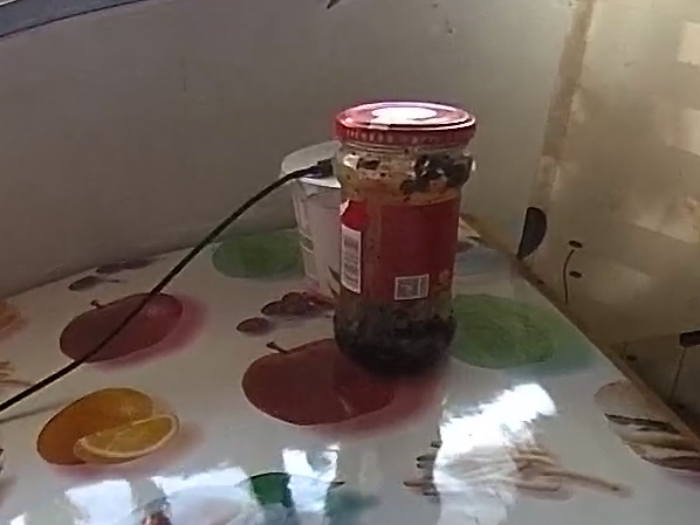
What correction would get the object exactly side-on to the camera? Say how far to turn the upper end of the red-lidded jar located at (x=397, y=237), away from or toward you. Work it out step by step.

Ends: upper (x=404, y=102); lower (x=395, y=374)
Axis, lower to upper (right, down, forward): x=-0.03, y=-0.92, z=-0.38
Result: Turn it away from me by 22 degrees

